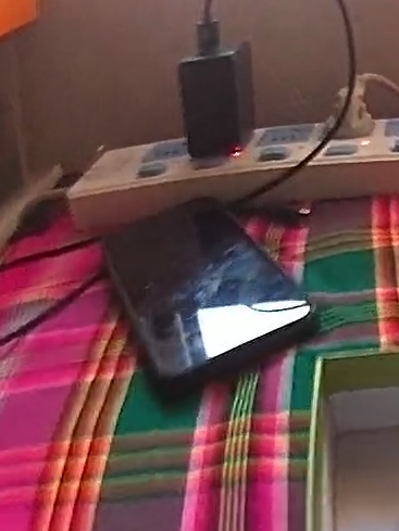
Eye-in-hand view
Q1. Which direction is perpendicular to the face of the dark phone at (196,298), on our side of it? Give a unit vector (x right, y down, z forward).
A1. [-0.22, -0.85, -0.48]

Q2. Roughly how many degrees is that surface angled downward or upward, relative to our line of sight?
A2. 58 degrees up.

